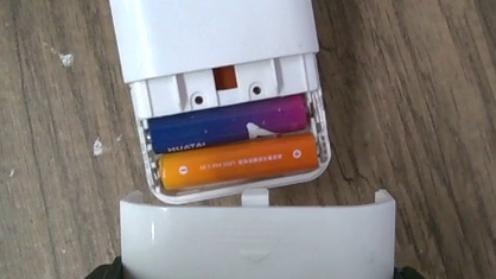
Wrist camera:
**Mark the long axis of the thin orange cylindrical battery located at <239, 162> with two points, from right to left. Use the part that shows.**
<317, 150> and <160, 174>

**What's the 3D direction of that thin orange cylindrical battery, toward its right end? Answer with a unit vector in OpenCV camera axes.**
(0.99, -0.15, 0.00)

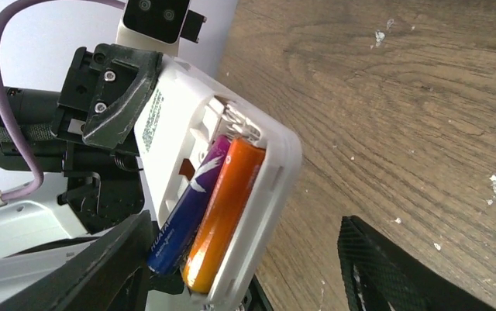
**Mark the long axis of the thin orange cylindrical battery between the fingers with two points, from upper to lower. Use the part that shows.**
<249, 141> and <193, 290>

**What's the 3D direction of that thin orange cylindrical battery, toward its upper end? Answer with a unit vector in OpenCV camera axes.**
(0.35, -0.90, -0.25)

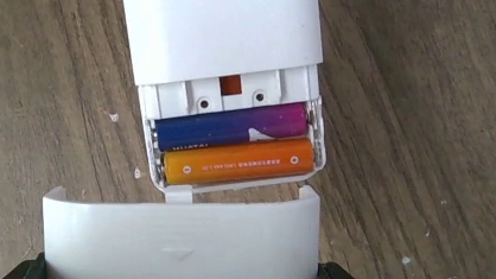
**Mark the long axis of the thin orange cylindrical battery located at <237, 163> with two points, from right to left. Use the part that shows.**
<313, 155> and <164, 171>

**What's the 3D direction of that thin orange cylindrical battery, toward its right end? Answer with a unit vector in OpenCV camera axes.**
(0.99, -0.11, 0.04)

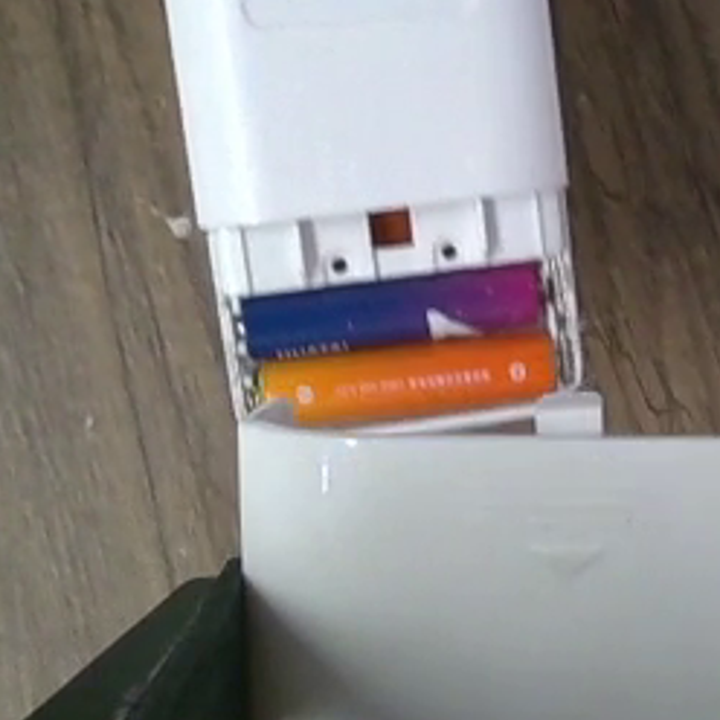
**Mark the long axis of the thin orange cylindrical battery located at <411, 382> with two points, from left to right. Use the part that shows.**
<260, 398> and <556, 366>

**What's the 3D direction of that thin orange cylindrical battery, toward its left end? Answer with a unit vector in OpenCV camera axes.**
(-0.99, 0.10, 0.06)

